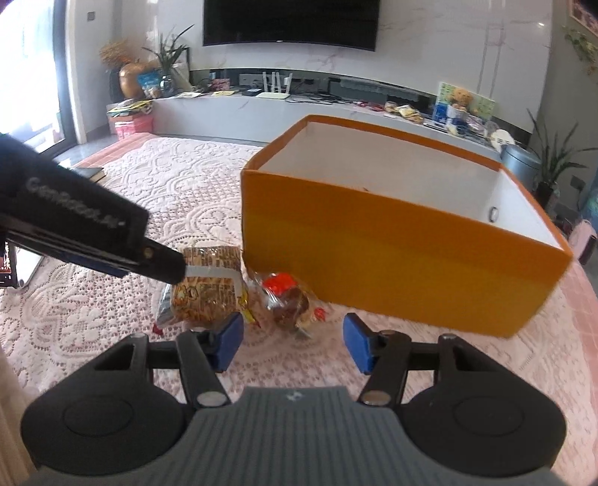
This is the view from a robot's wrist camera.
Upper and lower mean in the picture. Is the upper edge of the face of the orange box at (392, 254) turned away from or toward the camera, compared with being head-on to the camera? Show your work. Normal (right, down, forward): x=-0.27, y=0.59, z=-0.76
Result: Toward
